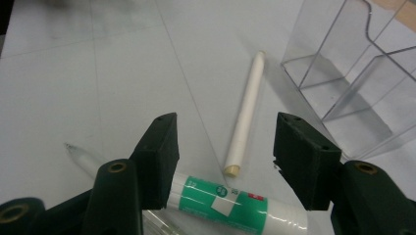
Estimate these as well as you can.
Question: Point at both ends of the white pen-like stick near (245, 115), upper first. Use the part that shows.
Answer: (262, 51) and (229, 176)

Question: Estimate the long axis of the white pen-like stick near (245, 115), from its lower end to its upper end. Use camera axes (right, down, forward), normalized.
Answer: x=0.30, y=-0.80, z=0.51

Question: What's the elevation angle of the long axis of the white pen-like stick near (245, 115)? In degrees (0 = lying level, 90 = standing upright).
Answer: 1 degree

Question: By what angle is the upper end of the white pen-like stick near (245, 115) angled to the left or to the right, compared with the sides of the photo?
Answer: Right by 15 degrees

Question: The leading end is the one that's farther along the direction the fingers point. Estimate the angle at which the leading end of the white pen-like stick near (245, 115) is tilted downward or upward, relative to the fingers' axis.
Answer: Up by 40 degrees

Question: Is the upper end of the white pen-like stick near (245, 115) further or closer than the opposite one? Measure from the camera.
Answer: Further

